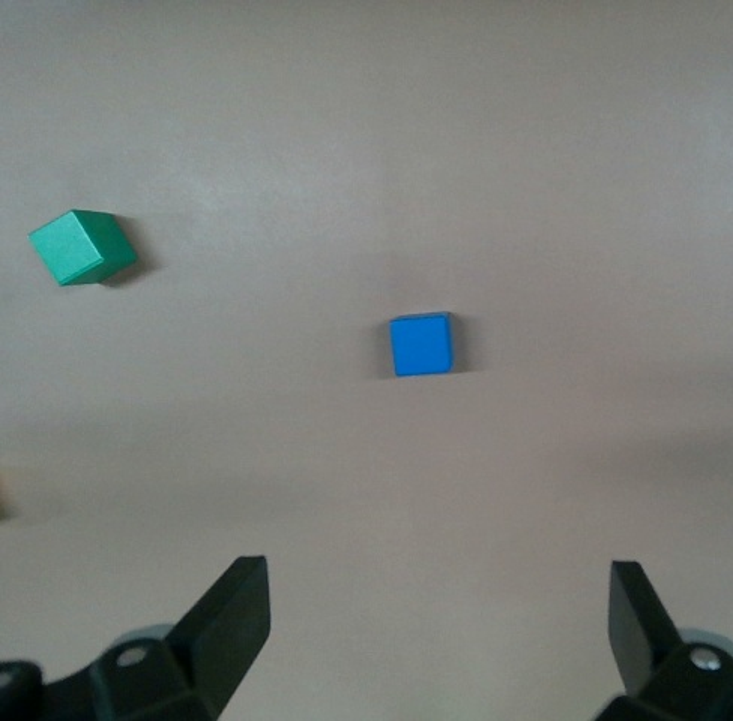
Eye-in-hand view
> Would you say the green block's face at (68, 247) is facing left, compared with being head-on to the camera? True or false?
true
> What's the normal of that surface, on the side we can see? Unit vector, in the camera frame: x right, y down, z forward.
(-0.18, 0.17, -0.97)
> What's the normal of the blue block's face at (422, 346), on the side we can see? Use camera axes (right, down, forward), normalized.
(-0.22, 0.17, -0.96)
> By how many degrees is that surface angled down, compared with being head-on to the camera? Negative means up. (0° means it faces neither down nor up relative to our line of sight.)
8
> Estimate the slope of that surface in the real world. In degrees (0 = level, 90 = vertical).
0 degrees
